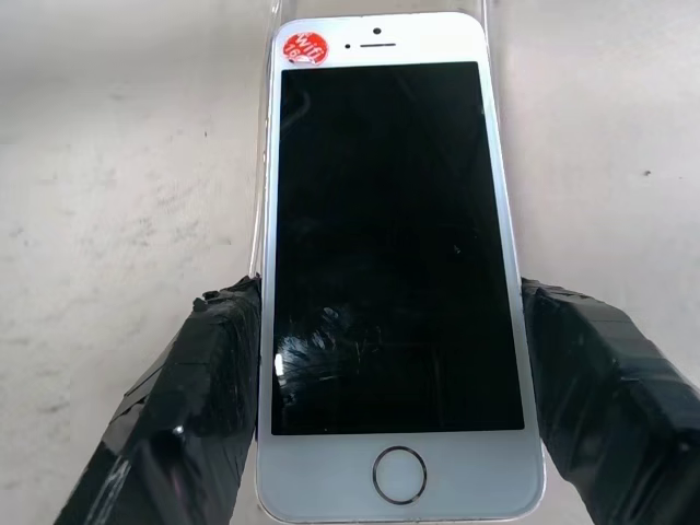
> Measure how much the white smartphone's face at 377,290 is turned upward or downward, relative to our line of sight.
14 deg up.
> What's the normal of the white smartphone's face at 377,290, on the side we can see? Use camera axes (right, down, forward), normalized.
[-0.04, -0.30, -0.95]
